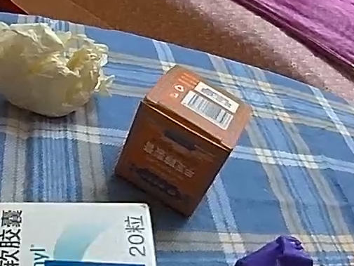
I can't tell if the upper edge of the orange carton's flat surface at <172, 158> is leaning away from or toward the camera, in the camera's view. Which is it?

toward

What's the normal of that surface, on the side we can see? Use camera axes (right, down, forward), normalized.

(-0.35, 0.49, -0.80)

